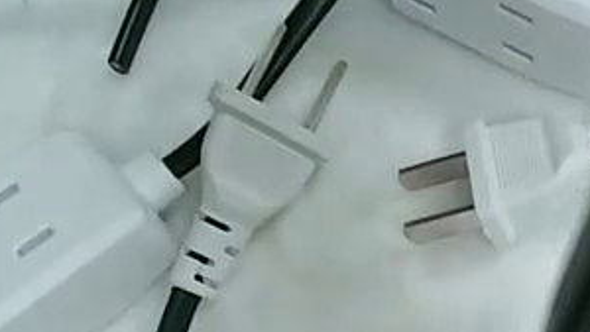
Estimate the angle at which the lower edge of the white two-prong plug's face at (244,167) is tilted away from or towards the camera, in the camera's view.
away by 4 deg
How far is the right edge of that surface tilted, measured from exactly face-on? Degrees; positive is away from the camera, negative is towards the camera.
7
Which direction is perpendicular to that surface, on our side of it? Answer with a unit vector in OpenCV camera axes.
x=0.17, y=0.06, z=-0.98
